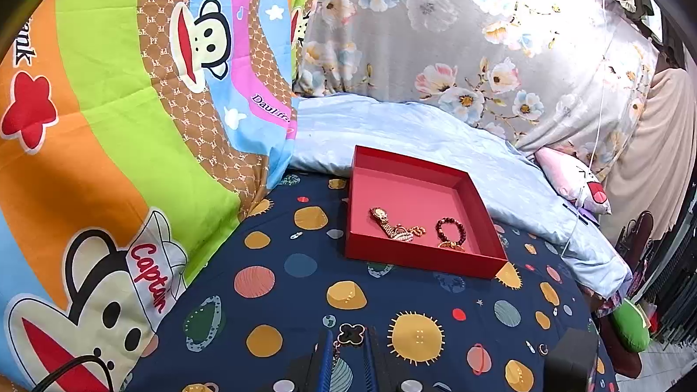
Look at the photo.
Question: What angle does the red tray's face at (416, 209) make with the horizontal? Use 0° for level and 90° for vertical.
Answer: 9°

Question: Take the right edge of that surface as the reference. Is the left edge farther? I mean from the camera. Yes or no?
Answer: No

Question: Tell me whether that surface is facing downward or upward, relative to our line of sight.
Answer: Up

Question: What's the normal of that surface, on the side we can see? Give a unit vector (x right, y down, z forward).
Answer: x=0.17, y=-0.78, z=-0.60

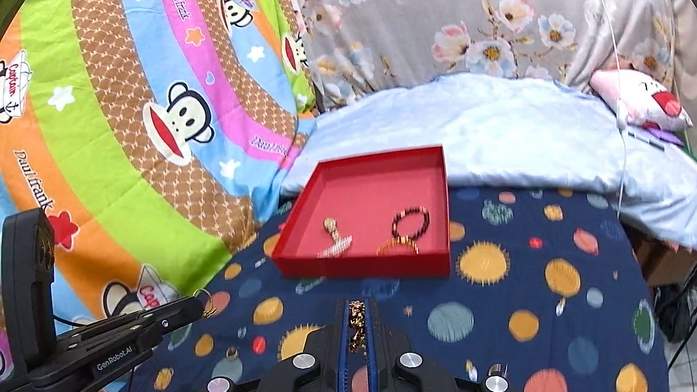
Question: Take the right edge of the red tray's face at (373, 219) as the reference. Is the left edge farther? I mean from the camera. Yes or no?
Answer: Yes

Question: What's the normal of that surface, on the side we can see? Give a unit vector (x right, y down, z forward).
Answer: x=-0.30, y=-0.76, z=-0.57

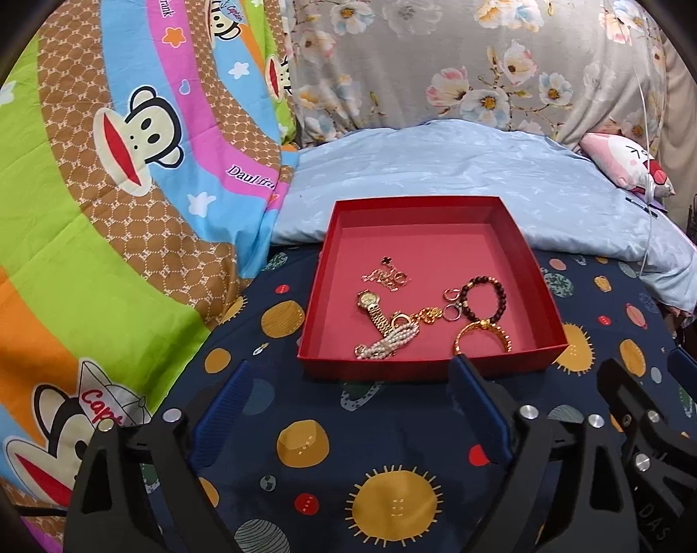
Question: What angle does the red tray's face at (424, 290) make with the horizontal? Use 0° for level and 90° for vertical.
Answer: 9°

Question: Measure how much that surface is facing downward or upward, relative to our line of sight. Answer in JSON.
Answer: {"direction": "up", "degrees": 40}

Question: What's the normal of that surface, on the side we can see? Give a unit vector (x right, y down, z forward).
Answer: x=-0.15, y=-0.68, z=-0.71

